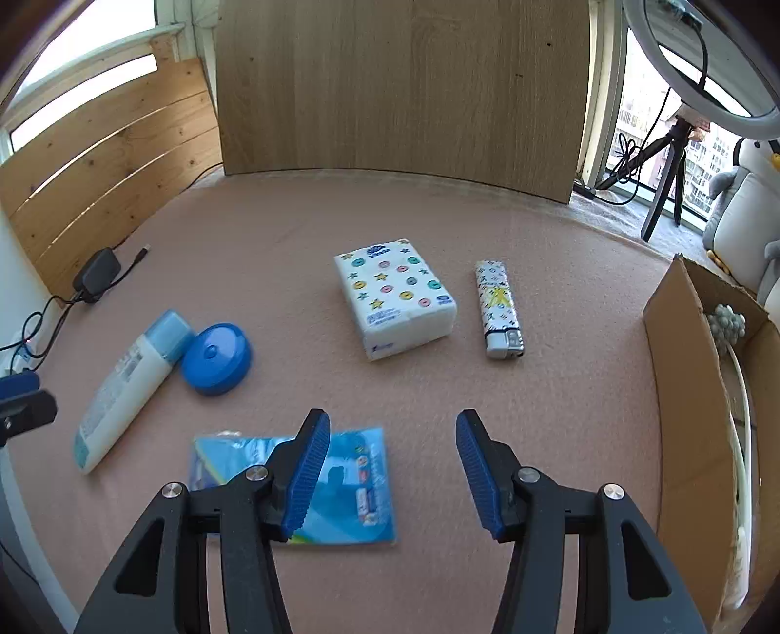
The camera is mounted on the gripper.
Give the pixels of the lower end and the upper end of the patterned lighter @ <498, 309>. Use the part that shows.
<507, 359> and <486, 259>
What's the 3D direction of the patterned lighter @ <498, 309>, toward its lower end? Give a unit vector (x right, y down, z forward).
(-0.07, 0.76, -0.65)
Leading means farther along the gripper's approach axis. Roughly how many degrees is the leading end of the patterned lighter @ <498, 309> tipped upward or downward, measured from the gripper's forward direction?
39 degrees up
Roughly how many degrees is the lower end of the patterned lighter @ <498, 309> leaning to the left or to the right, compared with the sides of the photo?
12 degrees right
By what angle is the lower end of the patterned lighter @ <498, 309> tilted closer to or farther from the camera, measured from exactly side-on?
42 degrees closer
